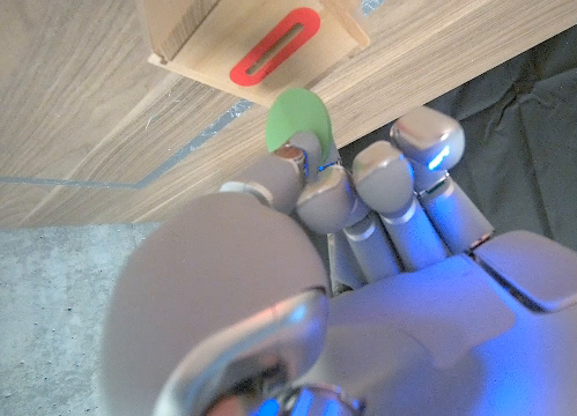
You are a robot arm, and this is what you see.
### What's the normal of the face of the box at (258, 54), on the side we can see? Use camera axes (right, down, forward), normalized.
x=0.28, y=0.94, z=-0.21

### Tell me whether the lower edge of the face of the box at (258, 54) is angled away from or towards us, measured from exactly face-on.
Away.

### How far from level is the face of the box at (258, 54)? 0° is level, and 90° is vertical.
2 degrees.

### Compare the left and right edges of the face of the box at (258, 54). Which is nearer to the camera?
Left.

